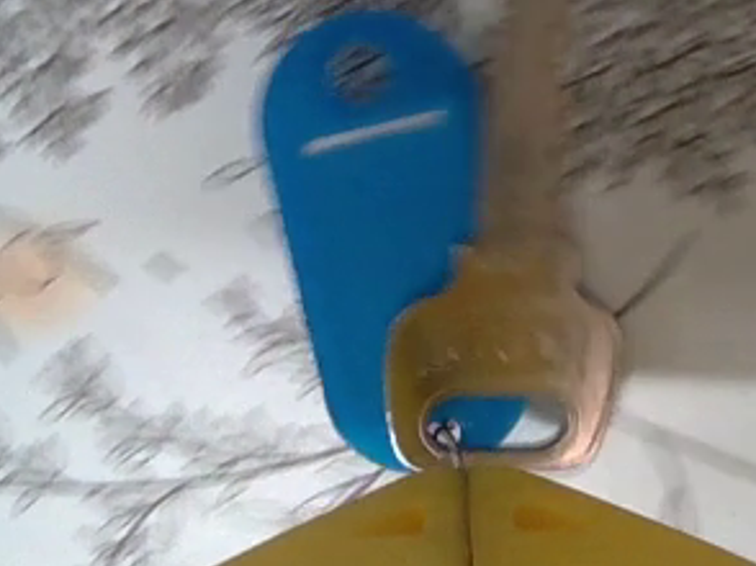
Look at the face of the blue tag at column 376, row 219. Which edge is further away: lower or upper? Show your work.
Normal (right, down, forward): (-0.17, 0.33, -0.93)
Result: lower

